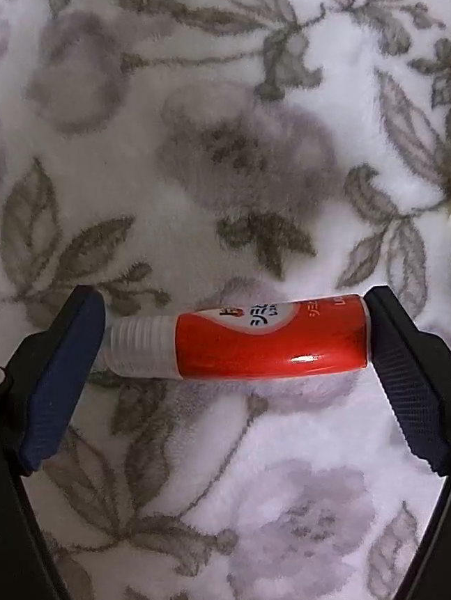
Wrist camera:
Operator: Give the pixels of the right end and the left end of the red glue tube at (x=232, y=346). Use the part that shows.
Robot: (x=371, y=331) and (x=92, y=348)
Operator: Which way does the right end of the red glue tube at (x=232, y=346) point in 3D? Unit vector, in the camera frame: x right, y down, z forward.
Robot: (0.97, -0.08, -0.21)
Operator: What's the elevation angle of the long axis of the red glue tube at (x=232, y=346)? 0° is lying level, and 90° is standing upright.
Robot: 16 degrees
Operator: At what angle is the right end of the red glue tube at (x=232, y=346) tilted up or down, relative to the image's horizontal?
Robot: 3 degrees up
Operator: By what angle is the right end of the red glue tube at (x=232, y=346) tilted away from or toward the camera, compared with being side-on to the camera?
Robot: 13 degrees toward
